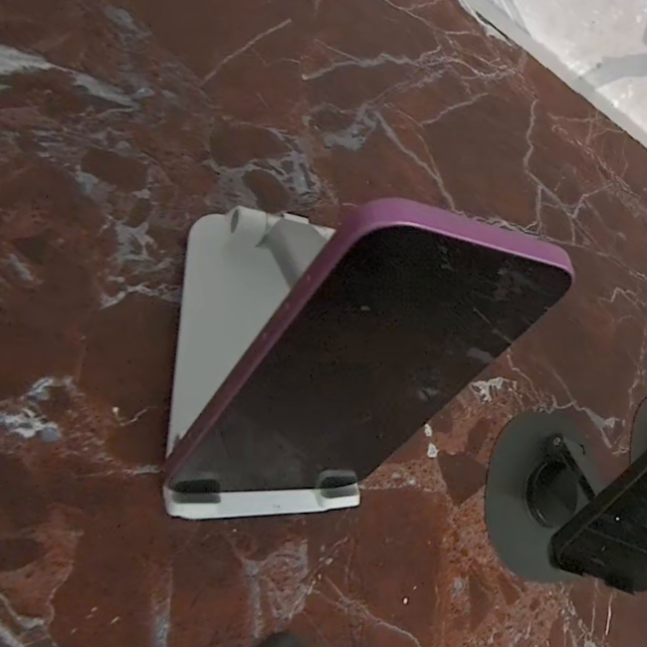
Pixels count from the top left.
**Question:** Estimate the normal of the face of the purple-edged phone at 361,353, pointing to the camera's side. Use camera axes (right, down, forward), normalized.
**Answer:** x=0.10, y=0.84, z=-0.53

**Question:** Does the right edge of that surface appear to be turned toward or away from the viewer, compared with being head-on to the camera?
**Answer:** Away

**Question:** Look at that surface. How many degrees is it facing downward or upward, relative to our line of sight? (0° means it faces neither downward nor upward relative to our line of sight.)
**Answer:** 60 deg down

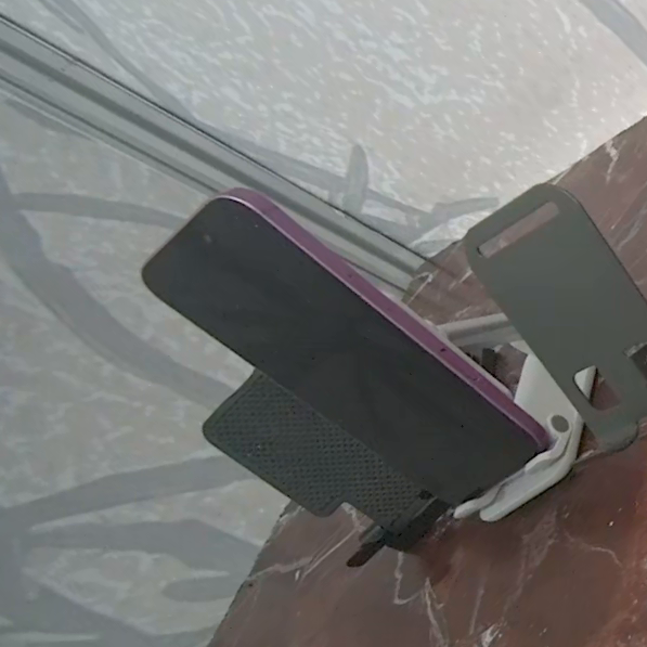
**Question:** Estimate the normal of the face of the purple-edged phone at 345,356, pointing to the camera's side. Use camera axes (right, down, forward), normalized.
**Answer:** x=-0.56, y=0.54, z=-0.63

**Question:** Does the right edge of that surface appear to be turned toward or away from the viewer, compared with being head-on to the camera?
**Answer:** Toward

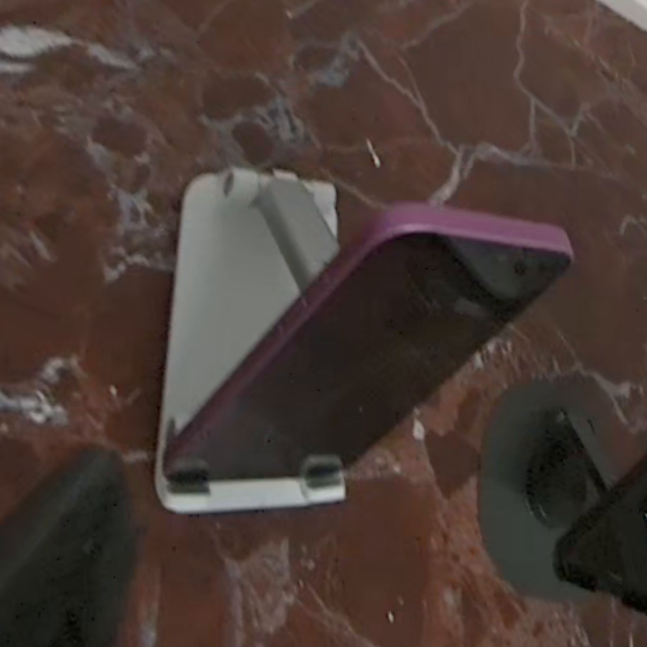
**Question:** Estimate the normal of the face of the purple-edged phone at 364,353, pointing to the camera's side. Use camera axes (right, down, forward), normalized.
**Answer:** x=0.15, y=0.89, z=-0.44

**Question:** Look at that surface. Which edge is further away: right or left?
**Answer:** Right

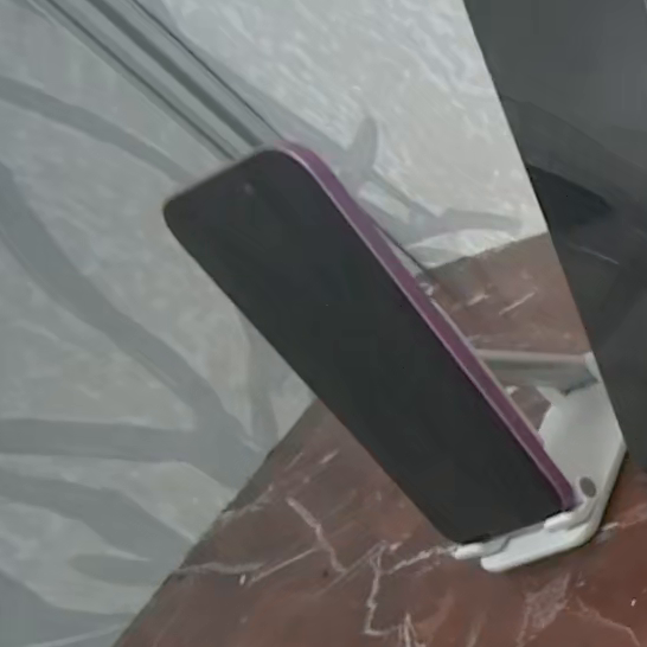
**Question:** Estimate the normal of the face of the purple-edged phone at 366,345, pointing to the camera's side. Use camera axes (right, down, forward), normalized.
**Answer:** x=-0.63, y=0.42, z=-0.66

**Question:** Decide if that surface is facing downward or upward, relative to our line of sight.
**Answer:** Down

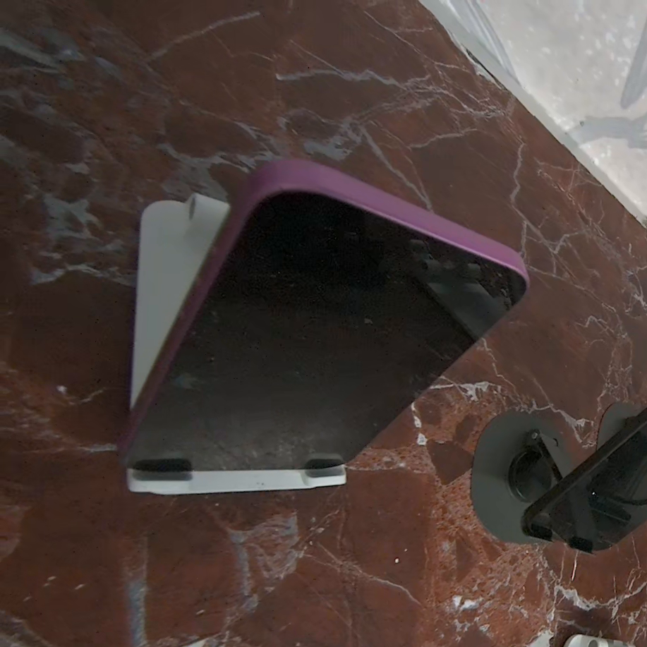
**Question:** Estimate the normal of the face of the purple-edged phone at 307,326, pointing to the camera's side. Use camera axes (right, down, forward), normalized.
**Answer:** x=0.06, y=0.83, z=-0.56

